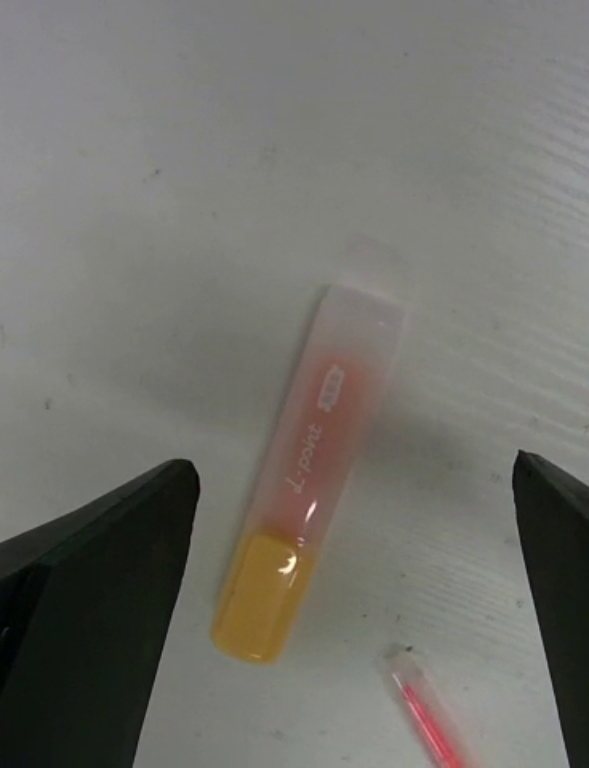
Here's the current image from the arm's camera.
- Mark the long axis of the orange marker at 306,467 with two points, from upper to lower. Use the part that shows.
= 368,292 and 239,657
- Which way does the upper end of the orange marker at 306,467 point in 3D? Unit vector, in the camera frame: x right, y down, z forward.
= x=0.32, y=-0.94, z=-0.14
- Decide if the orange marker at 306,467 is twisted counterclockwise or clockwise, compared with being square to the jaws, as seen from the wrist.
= CW
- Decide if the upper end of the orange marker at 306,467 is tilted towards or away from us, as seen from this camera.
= towards
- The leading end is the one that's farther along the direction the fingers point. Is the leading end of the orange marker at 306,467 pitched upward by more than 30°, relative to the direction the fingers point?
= yes
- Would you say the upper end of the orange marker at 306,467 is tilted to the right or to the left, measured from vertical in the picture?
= right
